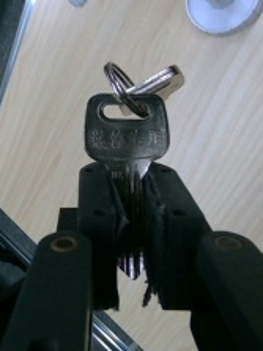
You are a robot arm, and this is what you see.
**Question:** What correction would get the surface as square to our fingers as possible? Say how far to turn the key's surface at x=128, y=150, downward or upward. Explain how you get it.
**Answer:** Normal (right, down, forward): x=0.07, y=0.00, z=-1.00
Fingers: x=-0.09, y=-0.35, z=0.93
Result: turn it 20 deg down

